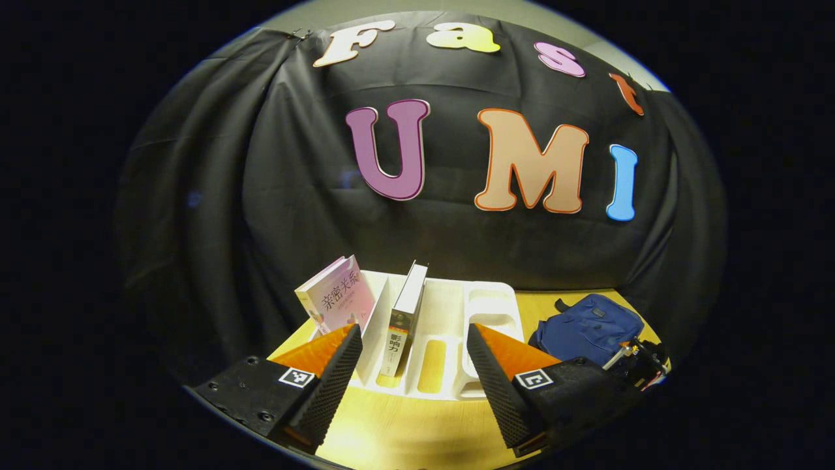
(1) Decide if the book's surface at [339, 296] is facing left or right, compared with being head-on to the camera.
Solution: right
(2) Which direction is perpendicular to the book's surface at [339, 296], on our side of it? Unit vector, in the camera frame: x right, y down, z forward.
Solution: (0.95, -0.10, -0.30)
